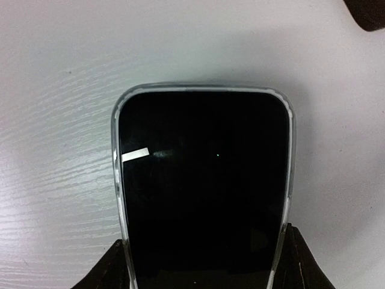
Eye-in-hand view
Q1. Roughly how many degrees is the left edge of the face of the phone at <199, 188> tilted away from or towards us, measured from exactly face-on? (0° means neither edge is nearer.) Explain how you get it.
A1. Normal (right, down, forward): x=0.03, y=0.08, z=-1.00
Result: Towards us by 4°

